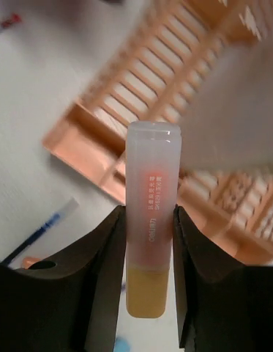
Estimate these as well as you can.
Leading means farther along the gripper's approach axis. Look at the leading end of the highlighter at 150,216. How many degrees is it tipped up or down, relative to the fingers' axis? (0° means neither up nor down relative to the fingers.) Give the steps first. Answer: Ends: upper 152,122; lower 146,317
Axis, lower to upper (right, down, forward): (0.01, -0.95, -0.32)
Fingers: (0.06, -0.77, 0.64)
Result: up by 58°
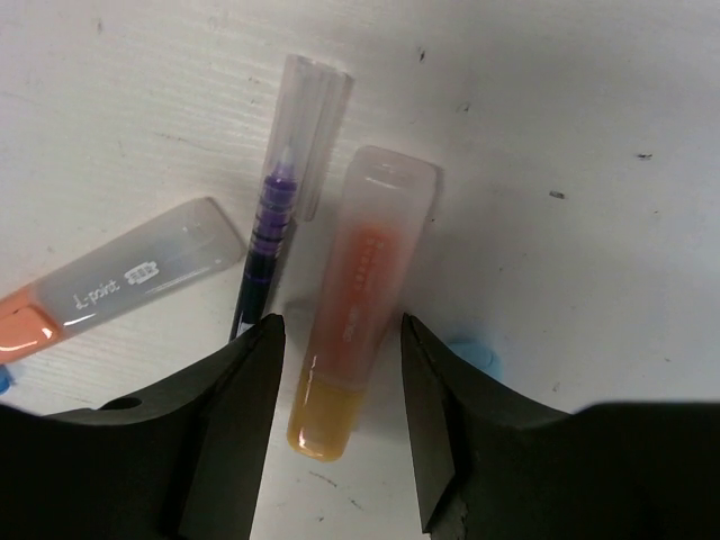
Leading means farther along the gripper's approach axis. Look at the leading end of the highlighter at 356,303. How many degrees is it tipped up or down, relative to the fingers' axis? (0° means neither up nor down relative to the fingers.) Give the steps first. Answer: Ends: upper 400,154; lower 311,457
Axis, lower to upper (right, down, forward): (0.25, -0.87, -0.43)
Fingers: (0.01, -0.77, 0.64)
Result: up by 66°
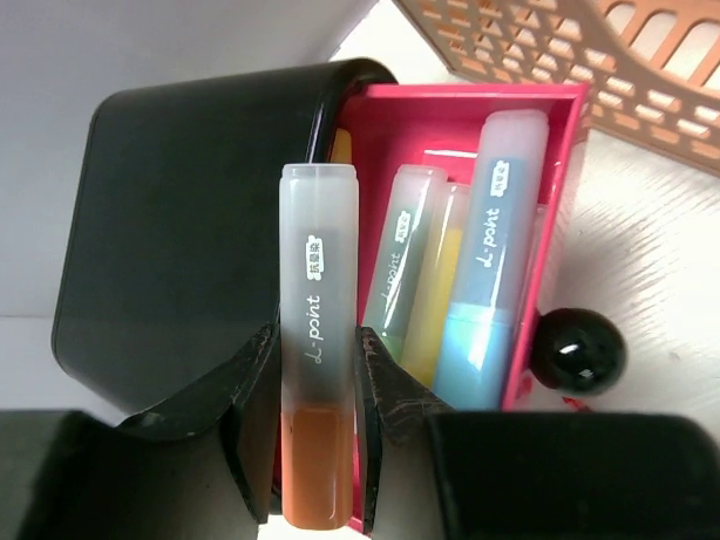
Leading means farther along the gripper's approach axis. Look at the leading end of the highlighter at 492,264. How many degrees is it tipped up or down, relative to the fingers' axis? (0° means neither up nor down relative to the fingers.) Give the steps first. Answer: Ends: upper 523,109; lower 462,410
Axis, lower to upper (right, down, forward): (0.22, -0.97, 0.10)
Fingers: (-0.03, -0.75, 0.66)
Result: up by 36°
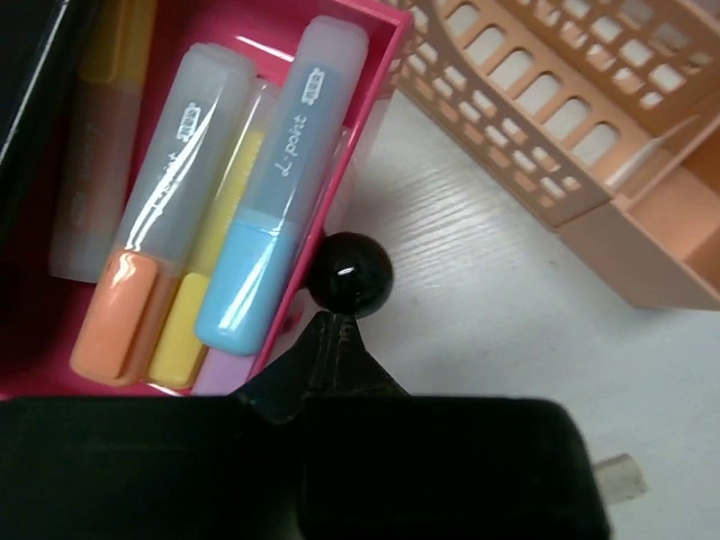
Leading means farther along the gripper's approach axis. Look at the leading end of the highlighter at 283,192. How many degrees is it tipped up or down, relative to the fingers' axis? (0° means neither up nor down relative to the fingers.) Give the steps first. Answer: Ends: upper 347,20; lower 225,351
Axis, lower to upper (right, down, forward): (0.34, -0.94, 0.02)
Fingers: (0.00, -0.77, 0.64)
Result: up by 39°
